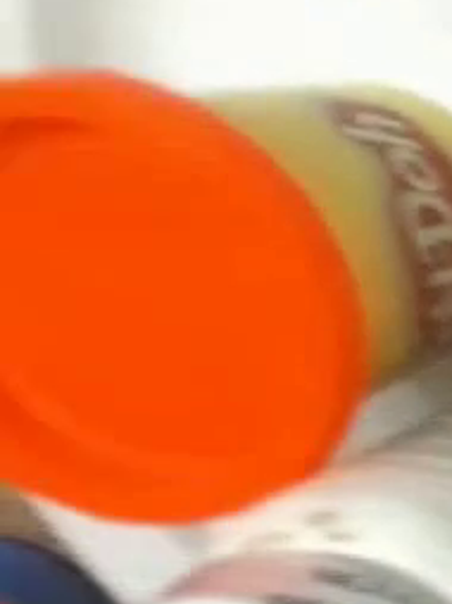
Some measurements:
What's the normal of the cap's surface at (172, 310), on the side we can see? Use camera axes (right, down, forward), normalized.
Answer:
x=-0.58, y=0.23, z=-0.79
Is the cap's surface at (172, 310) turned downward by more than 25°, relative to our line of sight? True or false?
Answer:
false
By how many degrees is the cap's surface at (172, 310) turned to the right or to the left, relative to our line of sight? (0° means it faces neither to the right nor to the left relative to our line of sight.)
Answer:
left by 37°
